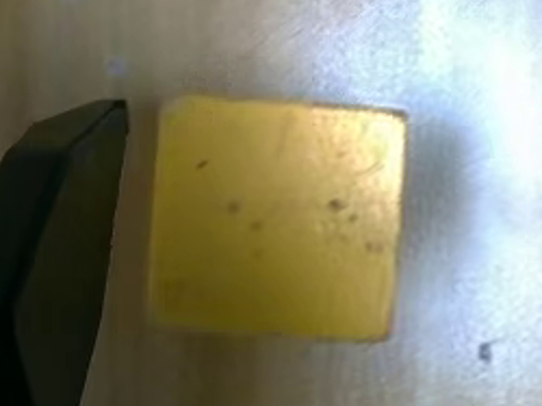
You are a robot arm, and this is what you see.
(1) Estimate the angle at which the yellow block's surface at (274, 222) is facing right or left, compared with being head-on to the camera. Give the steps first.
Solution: Normal (right, down, forward): [-0.10, 0.06, -0.99]
Result: left by 6°
